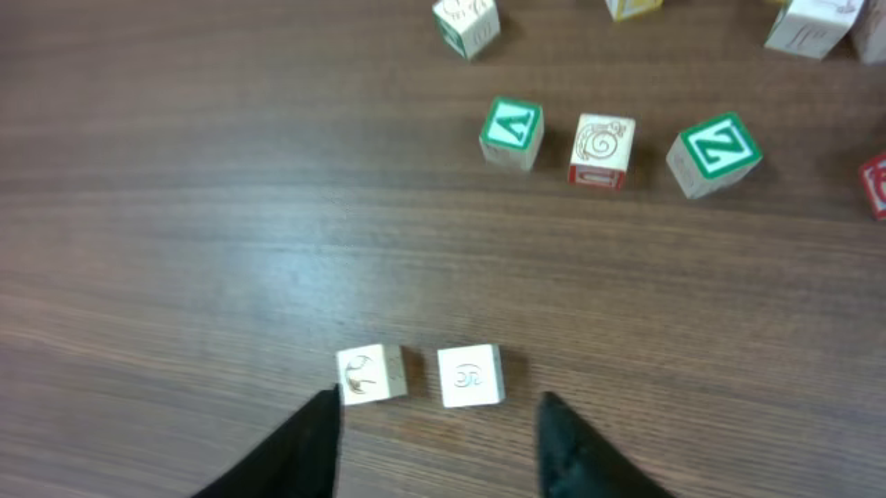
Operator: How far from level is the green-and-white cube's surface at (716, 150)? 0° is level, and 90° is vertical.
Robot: 2°
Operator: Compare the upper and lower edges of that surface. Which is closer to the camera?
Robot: Lower
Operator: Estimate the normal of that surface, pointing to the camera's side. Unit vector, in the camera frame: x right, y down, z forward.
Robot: [-0.25, -0.19, -0.95]
